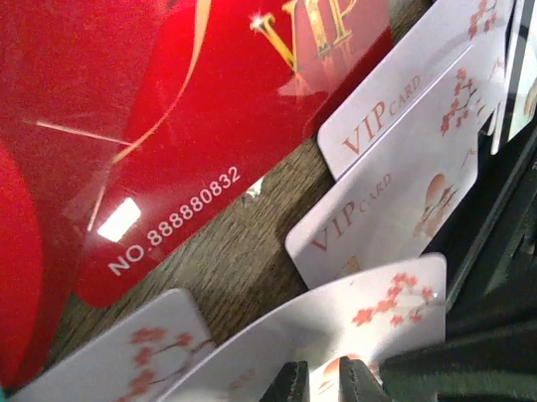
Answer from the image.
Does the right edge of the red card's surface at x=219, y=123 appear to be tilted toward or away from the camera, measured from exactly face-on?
away from the camera
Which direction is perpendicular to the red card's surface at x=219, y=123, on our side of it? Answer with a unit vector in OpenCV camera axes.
[0.63, 0.21, -0.74]
